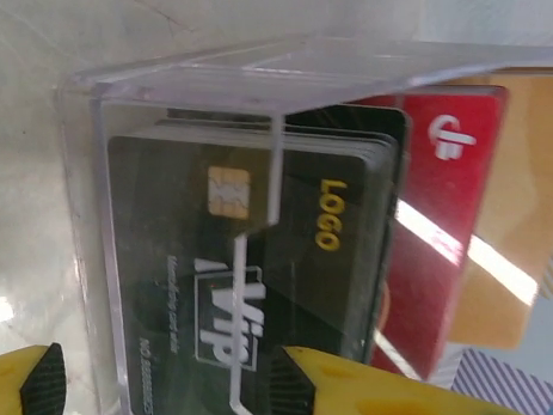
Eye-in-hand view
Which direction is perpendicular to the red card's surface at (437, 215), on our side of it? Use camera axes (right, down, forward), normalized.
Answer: x=0.01, y=0.46, z=-0.89
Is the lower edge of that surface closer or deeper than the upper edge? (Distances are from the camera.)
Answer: deeper
